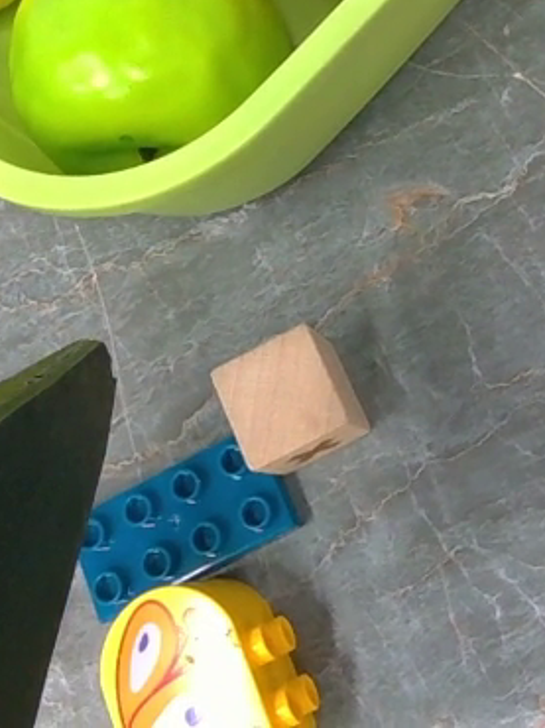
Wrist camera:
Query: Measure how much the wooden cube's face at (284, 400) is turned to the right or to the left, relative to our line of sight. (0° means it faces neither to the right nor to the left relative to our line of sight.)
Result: 17° to the left
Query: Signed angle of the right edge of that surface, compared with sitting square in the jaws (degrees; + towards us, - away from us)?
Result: 11
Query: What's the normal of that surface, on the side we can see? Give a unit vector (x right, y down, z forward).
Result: (-0.30, -0.13, -0.94)
